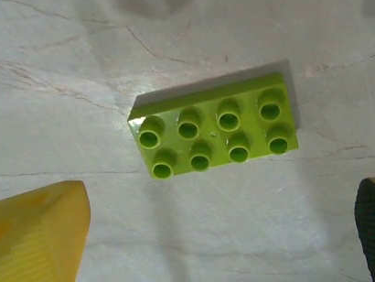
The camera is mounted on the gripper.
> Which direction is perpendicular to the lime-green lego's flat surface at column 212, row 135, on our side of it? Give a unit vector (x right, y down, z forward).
x=-0.06, y=0.55, z=-0.83
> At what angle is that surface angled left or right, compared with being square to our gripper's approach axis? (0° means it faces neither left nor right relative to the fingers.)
right by 1°
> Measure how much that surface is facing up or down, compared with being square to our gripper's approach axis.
up by 5°
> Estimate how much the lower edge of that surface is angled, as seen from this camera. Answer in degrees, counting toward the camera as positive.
-32
